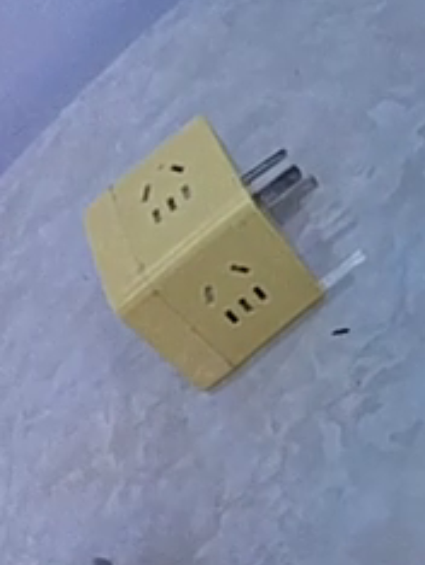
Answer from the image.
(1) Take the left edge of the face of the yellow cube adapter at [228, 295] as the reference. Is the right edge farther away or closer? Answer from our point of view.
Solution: farther away
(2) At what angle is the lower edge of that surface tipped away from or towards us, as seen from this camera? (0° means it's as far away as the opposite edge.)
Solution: away from us by 39 degrees
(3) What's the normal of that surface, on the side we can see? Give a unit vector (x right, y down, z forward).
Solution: (0.31, 0.58, -0.75)
